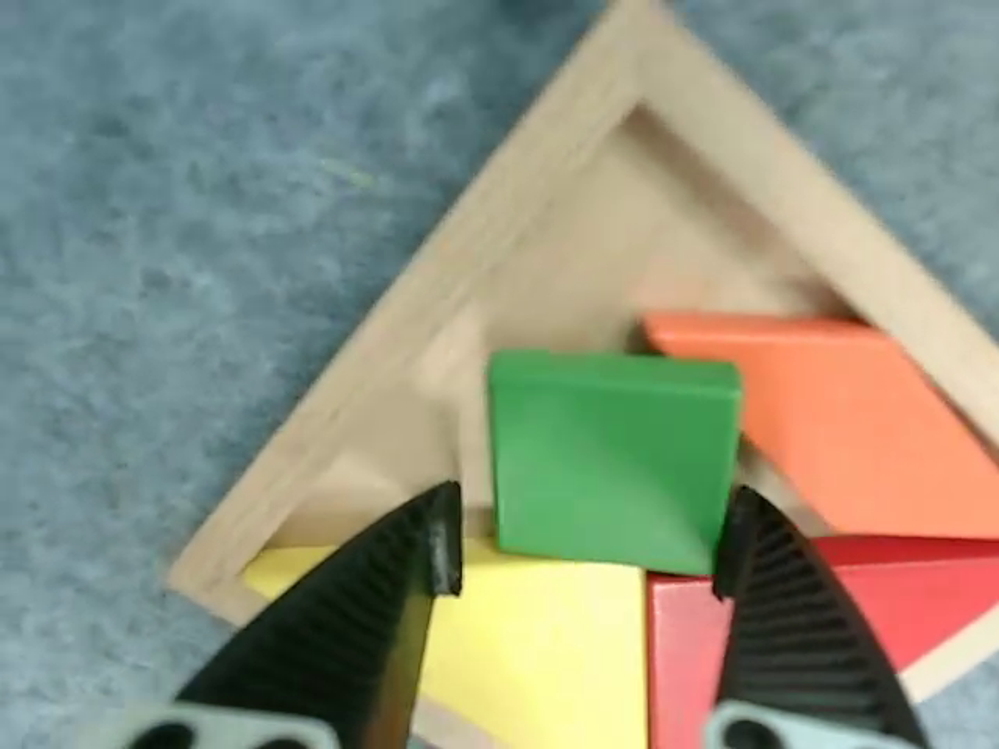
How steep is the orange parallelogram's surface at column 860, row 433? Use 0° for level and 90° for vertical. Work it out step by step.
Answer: Normal (right, down, forward): x=-0.10, y=0.43, z=-0.90
Up: x=-0.04, y=0.39, z=-0.92
Result: 4°
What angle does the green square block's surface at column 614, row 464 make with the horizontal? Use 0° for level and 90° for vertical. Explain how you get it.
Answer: Normal (right, down, forward): x=-0.18, y=0.48, z=-0.86
Up: x=-0.04, y=0.39, z=-0.92
Result: 10°
